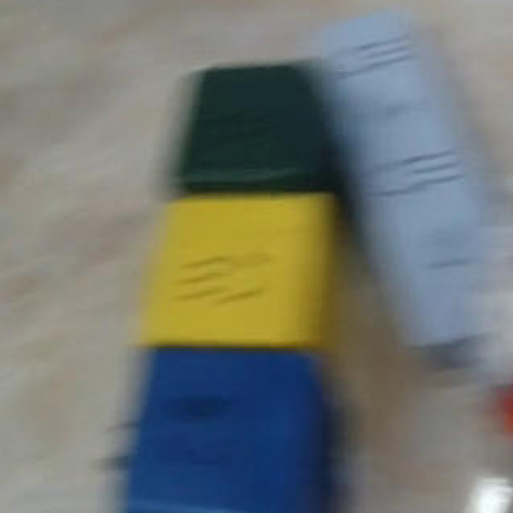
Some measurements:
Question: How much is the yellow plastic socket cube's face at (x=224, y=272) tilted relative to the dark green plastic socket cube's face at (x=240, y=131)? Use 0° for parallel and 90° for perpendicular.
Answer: 2 degrees

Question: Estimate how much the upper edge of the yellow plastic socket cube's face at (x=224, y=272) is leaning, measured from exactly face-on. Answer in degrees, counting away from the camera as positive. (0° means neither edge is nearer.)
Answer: 30

